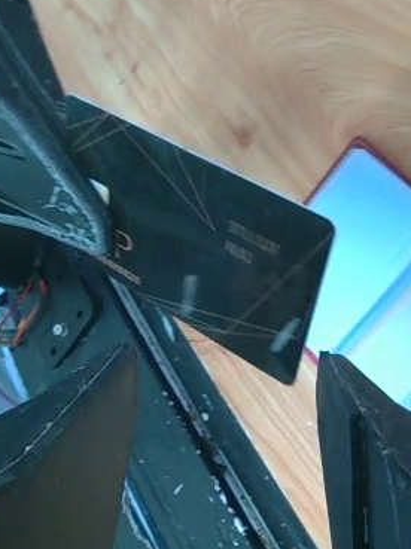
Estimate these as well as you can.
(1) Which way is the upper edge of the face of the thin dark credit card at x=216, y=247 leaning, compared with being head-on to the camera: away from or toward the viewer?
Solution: Toward
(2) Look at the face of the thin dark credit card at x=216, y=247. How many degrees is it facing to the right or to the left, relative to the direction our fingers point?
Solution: 37 deg left
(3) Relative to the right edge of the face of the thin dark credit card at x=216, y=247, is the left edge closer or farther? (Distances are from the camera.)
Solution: Farther
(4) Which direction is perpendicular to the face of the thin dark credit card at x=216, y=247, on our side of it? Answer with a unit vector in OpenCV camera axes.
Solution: [-0.63, 0.41, -0.66]
